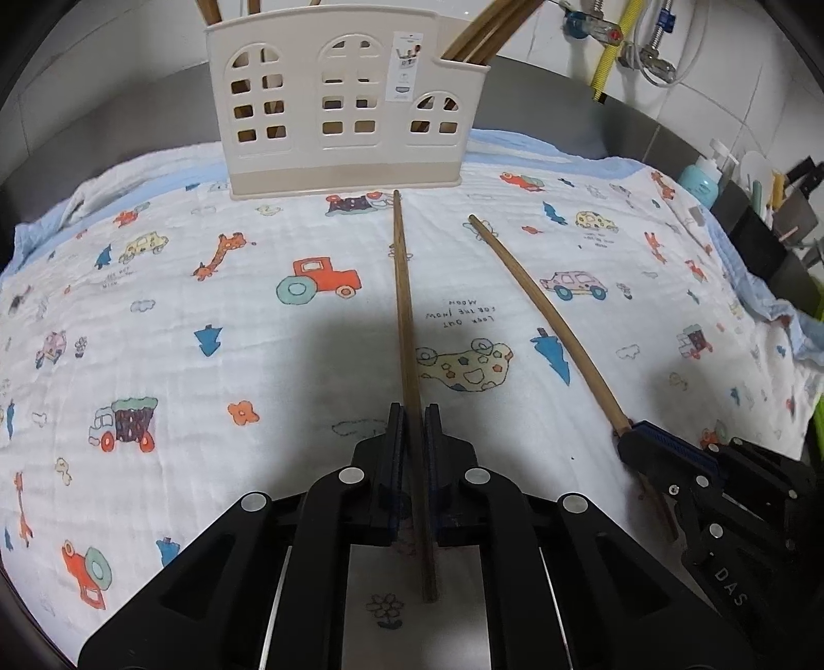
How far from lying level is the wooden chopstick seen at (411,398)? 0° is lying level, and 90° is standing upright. 1°
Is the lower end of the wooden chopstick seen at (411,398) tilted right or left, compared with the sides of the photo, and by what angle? 5° right
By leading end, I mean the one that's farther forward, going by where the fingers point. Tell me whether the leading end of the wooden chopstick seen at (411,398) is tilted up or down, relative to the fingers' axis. up
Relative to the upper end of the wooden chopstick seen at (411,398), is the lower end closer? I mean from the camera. yes
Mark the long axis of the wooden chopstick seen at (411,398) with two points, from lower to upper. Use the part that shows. (430,602) and (395,190)
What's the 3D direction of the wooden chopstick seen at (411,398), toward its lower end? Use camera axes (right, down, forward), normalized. x=0.08, y=0.84, z=-0.54
